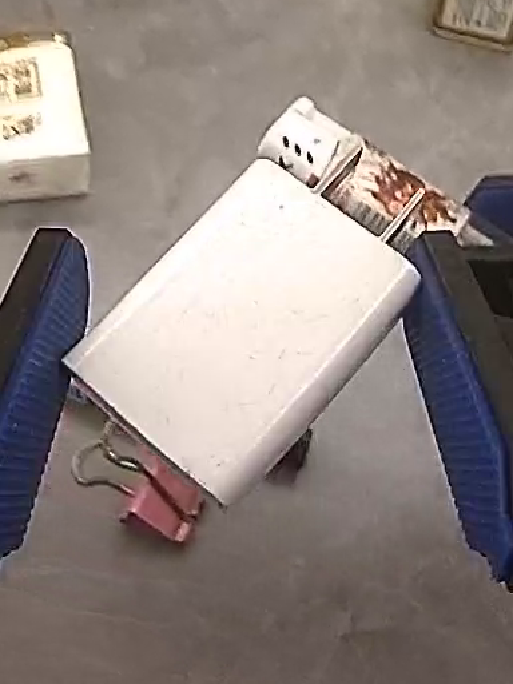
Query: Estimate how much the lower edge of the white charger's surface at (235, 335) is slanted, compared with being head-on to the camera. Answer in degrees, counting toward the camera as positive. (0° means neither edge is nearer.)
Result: 15
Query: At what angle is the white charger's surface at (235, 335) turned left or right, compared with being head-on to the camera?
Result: 1° right
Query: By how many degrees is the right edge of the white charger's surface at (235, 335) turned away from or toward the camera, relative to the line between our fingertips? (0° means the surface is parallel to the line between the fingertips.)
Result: 0°
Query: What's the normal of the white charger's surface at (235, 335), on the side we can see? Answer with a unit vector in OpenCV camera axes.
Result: [0.03, -0.25, -0.97]
